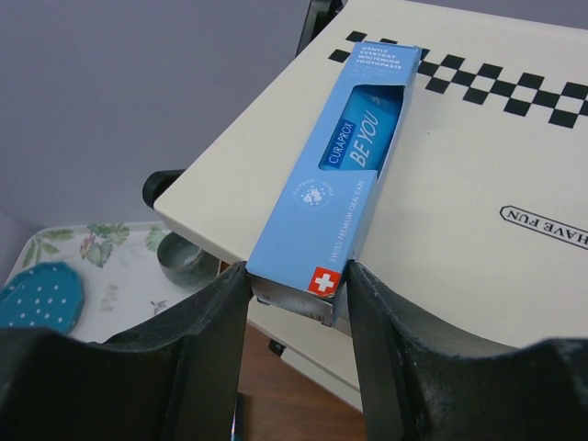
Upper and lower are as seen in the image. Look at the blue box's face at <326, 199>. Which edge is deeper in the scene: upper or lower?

Upper

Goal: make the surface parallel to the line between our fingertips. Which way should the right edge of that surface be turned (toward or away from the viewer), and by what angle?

Turn it away from the viewer by 4°

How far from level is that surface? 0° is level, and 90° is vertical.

3°

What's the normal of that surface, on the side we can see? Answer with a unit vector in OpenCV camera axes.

x=-0.09, y=-0.56, z=-0.82

